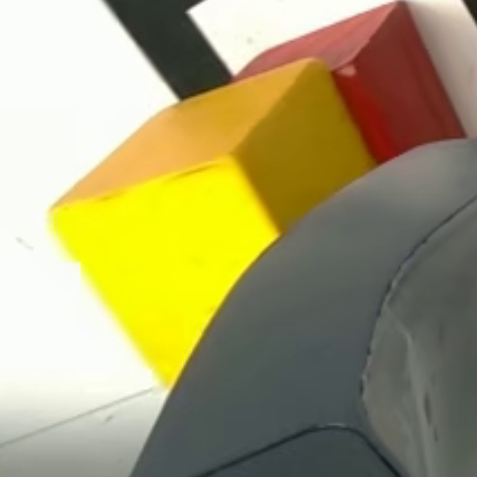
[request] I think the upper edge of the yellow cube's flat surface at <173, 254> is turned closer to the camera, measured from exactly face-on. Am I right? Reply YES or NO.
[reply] YES
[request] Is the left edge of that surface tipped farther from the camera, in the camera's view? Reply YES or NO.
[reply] YES
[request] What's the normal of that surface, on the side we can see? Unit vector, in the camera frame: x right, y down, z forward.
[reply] [-0.39, 0.55, -0.74]
